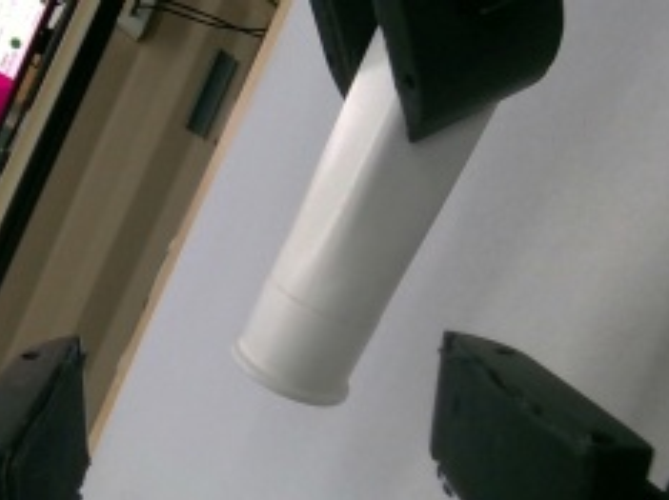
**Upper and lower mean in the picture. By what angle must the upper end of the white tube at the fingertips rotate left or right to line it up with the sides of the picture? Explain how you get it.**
Ends: upper (434, 52); lower (277, 392)
Result: turn it left by 25°

